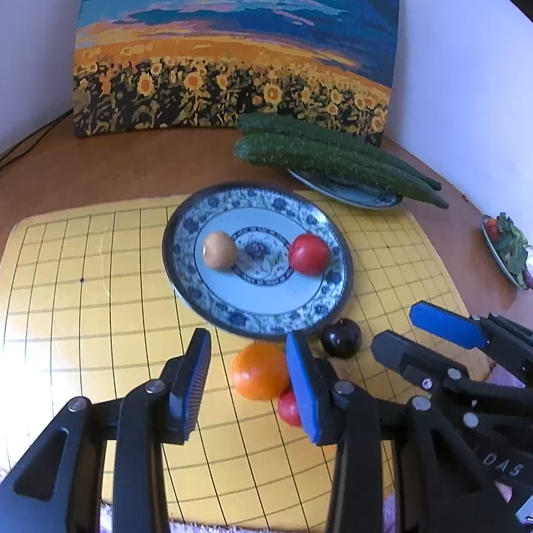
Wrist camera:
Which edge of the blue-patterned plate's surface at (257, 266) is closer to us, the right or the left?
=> left
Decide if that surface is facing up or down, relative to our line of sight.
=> up
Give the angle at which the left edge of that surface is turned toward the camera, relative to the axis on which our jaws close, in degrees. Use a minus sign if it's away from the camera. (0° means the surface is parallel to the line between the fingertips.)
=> 10
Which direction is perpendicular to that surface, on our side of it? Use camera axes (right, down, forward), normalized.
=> [0.25, -0.55, -0.80]
